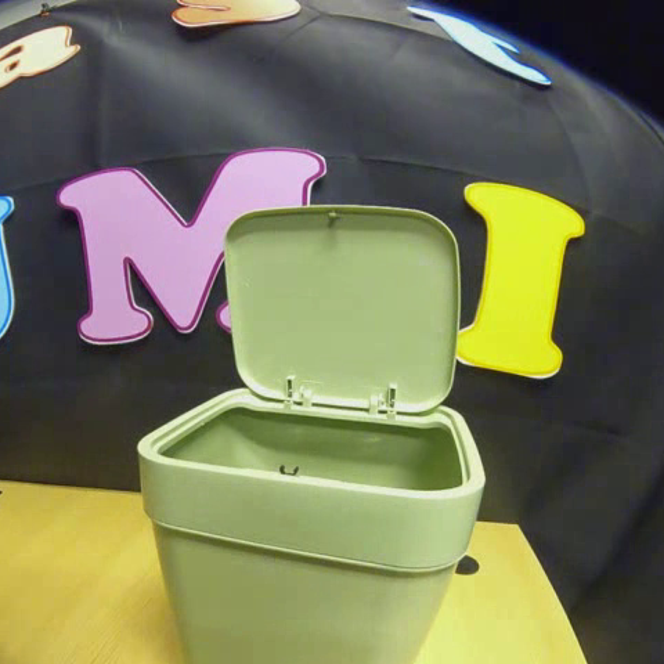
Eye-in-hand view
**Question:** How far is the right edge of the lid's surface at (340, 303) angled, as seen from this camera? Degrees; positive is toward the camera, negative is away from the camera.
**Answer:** 10

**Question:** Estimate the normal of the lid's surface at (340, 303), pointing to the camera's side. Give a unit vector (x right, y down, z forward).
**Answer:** [-0.19, 0.10, -0.98]

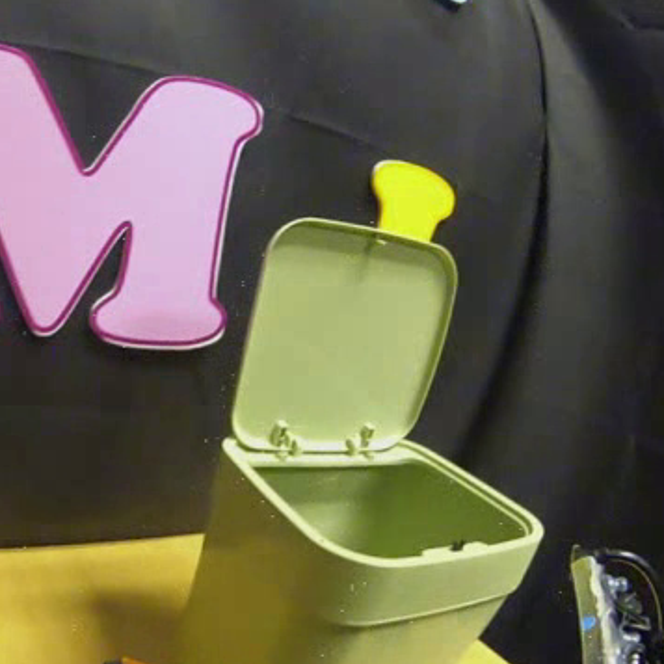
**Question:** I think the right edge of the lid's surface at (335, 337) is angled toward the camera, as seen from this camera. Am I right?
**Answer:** no

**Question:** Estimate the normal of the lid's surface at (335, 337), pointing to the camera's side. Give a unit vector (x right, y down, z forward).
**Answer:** [0.55, 0.22, -0.80]

